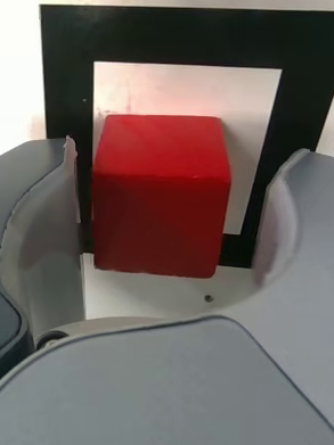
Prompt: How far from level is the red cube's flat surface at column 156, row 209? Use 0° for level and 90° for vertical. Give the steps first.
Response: Normal (right, down, forward): (-0.04, 0.48, -0.87)
Up: (0.01, 0.62, -0.78)
Result: 10°

